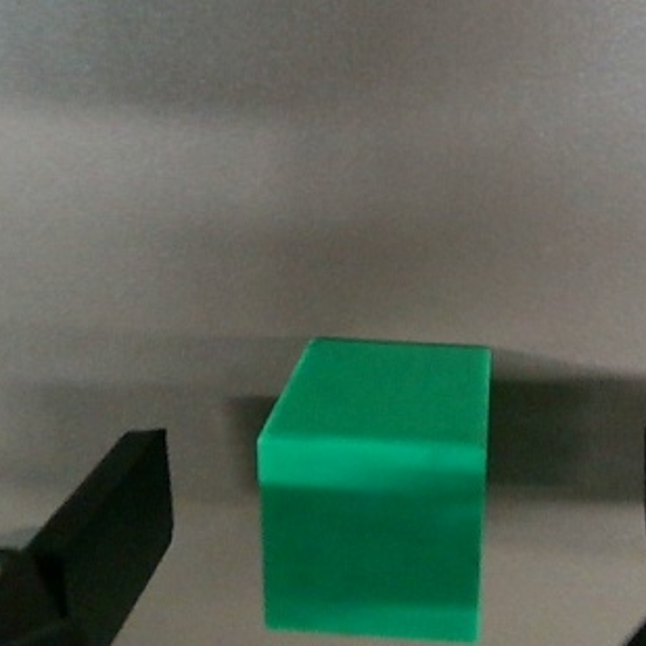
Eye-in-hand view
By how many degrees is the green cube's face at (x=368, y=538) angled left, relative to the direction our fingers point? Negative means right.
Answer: 4
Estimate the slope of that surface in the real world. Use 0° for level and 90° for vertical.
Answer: 2 degrees
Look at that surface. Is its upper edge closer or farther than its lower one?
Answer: closer
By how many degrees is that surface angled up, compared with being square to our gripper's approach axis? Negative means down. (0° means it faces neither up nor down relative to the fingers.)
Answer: -5
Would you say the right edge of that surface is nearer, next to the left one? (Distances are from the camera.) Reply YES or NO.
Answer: YES
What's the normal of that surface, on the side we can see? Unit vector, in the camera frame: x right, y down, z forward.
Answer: (-0.21, 0.40, -0.89)
